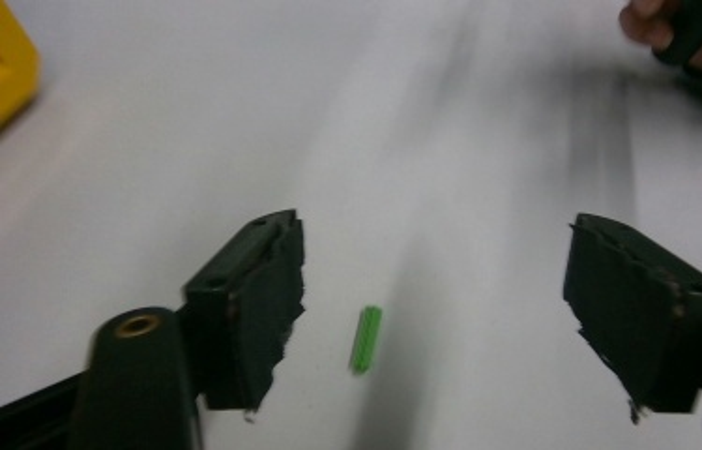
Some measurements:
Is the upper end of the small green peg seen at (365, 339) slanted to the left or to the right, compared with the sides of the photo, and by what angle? 13° right.
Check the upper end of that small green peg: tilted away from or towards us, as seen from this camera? Away.
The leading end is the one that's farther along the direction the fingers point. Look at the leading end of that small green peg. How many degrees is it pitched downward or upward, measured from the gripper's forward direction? 37° up.
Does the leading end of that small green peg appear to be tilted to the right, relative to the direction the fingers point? Yep.
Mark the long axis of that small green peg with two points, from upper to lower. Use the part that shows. (373, 305) and (357, 374)
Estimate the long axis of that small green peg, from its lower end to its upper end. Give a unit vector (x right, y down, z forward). x=0.24, y=-0.81, z=0.54
